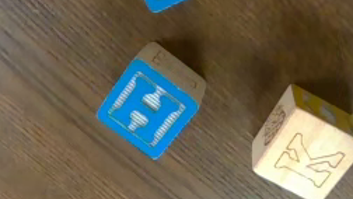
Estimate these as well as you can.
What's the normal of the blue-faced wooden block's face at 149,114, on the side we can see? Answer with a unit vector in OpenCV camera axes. x=-0.07, y=0.36, z=-0.93
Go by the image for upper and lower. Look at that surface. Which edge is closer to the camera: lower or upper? upper
